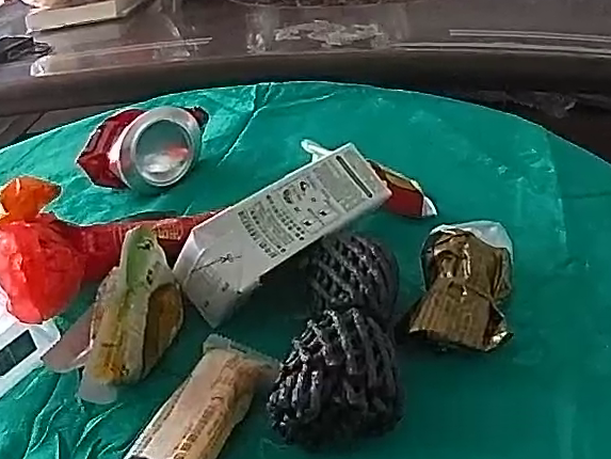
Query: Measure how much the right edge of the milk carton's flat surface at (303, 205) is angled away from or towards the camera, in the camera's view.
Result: away by 25°
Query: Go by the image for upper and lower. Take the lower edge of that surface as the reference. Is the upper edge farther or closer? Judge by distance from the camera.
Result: farther
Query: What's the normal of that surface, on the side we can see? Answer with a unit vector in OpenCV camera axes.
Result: x=0.36, y=-0.49, z=-0.79
